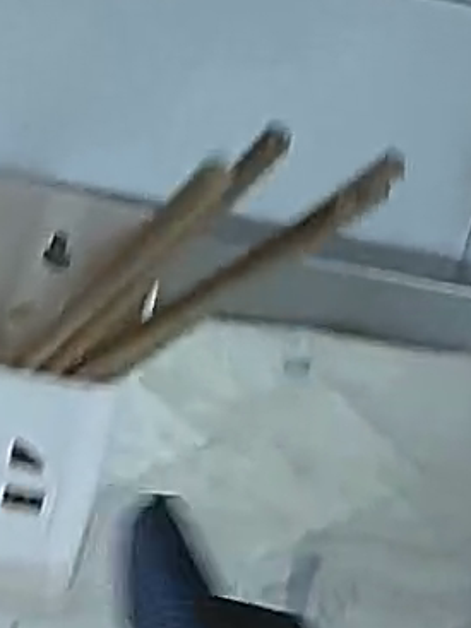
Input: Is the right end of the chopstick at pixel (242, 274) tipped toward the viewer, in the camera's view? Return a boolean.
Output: true
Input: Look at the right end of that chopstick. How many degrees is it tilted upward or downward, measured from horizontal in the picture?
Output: 34 degrees up
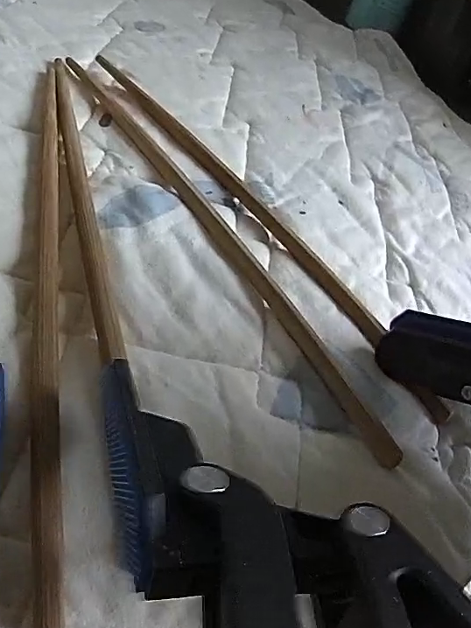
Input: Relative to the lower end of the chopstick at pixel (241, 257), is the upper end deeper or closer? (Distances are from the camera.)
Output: deeper
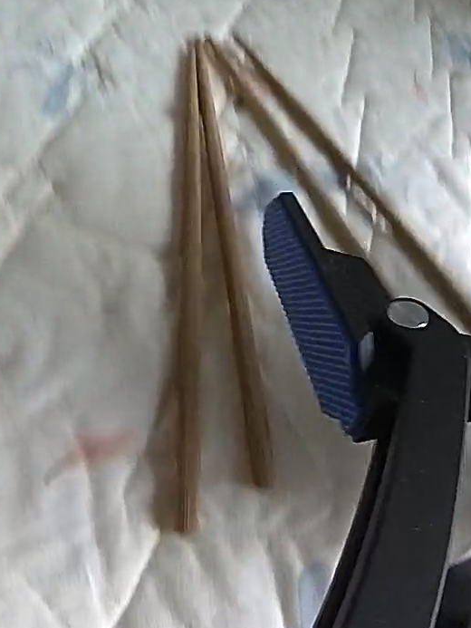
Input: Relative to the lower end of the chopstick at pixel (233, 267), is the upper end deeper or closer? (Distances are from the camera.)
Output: deeper
